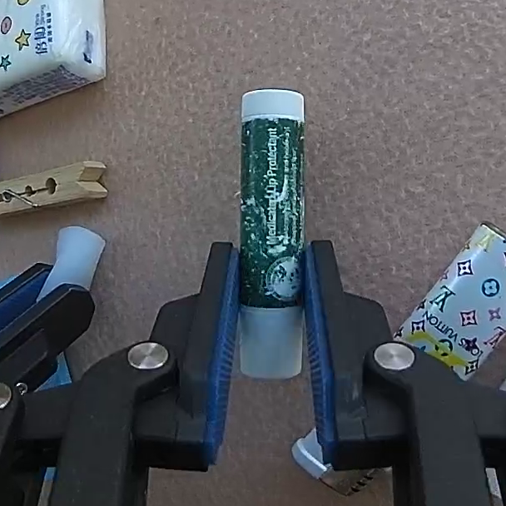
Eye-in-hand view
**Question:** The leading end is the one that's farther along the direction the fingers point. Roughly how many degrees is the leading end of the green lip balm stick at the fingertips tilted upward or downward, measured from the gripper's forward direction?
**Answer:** 66° upward

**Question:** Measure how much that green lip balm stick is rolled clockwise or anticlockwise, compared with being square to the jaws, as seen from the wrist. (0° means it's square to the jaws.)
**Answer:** 1° clockwise

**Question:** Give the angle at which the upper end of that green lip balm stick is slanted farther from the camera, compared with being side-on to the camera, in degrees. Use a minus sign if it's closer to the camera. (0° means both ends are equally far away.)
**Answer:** -3

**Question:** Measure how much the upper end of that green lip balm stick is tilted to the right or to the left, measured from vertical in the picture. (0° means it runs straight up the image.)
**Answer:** 1° to the right

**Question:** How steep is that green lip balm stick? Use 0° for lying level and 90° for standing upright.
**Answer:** 3°

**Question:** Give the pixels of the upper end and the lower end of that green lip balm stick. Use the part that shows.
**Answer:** <272, 89> and <269, 378>

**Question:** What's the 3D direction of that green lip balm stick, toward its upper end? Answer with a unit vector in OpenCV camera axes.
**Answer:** [0.01, -1.00, -0.08]

